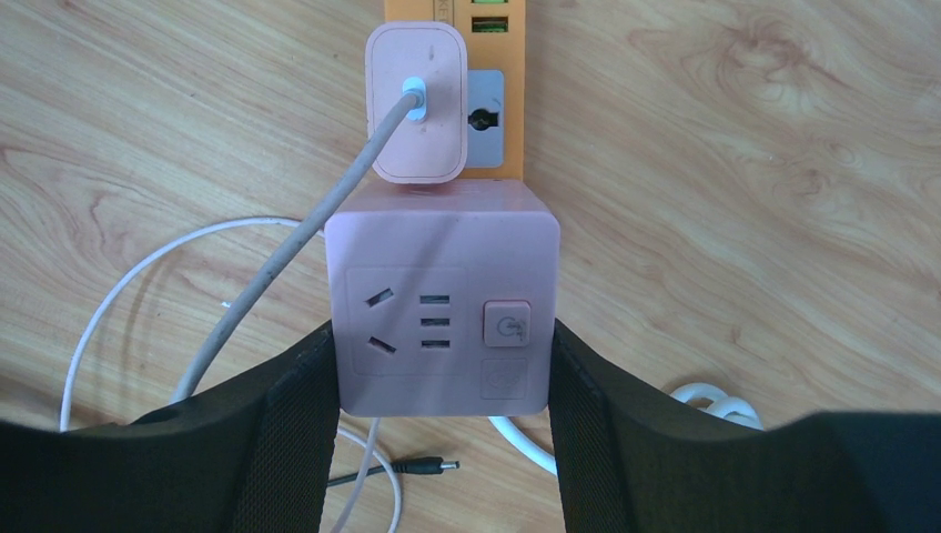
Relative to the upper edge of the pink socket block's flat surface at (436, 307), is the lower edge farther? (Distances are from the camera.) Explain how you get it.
Normal (right, down, forward): [0.01, 0.31, -0.95]
Result: Yes.
